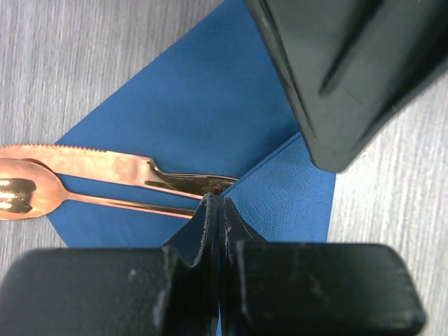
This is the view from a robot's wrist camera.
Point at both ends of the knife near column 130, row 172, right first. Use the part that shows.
column 233, row 194 and column 0, row 145
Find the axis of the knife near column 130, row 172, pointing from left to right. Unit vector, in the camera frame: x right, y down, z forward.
[0.98, 0.20, -0.06]
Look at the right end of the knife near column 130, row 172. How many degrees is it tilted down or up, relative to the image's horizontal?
12 degrees down
